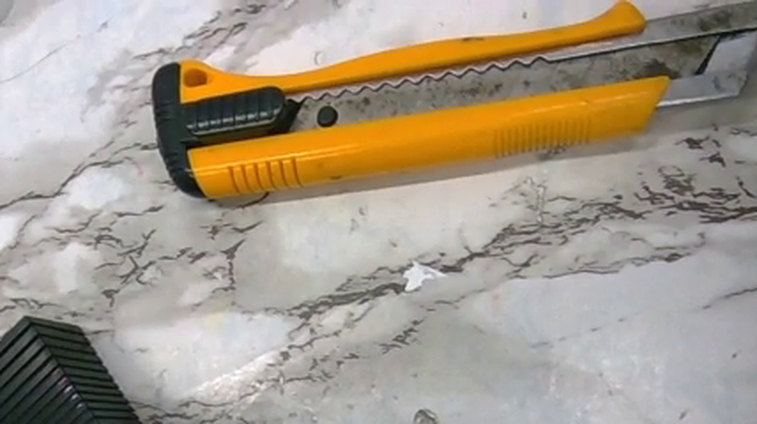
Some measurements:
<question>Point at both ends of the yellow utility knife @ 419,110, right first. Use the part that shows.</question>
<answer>756,50 and 160,156</answer>
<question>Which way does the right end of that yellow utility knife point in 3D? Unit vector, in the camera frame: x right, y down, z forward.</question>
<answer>x=0.99, y=-0.09, z=-0.11</answer>
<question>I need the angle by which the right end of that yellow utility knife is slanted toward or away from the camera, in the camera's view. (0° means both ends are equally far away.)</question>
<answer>toward the camera by 4°</answer>
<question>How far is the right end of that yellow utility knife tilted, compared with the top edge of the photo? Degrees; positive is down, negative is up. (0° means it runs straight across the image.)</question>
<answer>-10</answer>
